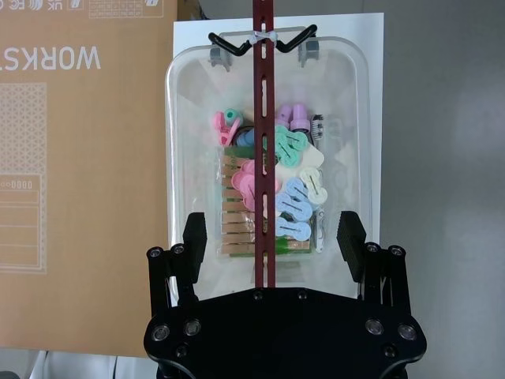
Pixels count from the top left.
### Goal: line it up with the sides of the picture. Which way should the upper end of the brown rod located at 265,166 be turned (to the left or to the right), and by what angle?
0°

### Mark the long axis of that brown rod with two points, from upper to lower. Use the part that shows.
264,39 and 265,287

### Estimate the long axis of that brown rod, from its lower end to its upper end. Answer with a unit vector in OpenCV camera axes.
[-0.01, -1.00, -0.01]

